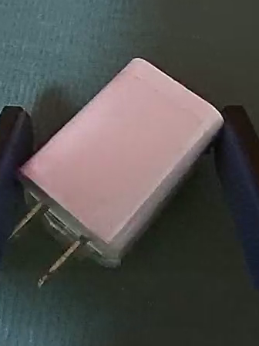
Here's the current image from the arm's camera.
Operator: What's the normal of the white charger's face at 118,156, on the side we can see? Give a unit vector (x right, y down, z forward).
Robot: [0.05, -0.30, -0.95]
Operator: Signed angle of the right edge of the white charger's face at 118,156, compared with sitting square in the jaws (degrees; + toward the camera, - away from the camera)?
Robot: -2
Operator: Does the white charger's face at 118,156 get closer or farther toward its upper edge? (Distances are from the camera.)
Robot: farther
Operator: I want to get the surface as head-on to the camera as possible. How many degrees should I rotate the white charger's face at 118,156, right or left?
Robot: turn it 2° left
